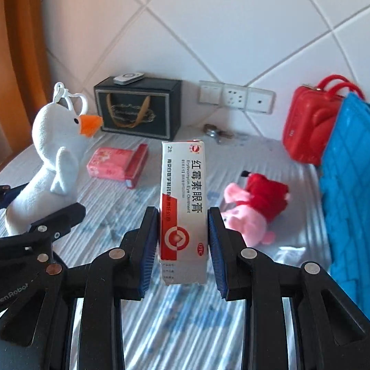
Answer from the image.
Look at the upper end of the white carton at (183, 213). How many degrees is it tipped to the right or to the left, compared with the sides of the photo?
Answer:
0°
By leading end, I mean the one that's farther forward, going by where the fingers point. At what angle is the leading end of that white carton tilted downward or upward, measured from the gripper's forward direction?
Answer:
up by 56°
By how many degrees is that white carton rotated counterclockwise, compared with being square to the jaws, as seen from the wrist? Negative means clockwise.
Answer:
0
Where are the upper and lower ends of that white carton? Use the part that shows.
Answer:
(183, 140) and (183, 285)
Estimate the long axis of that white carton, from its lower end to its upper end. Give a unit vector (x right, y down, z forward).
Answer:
[-0.01, -0.98, 0.21]
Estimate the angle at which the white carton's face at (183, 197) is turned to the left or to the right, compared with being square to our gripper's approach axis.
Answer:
left by 2°
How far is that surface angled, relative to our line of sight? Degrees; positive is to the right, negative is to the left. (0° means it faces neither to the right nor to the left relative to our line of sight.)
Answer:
-1
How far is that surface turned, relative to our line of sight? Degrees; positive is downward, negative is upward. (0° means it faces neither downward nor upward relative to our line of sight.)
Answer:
-11
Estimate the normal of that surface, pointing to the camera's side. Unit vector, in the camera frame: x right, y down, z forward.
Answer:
[-0.01, -0.24, -0.97]
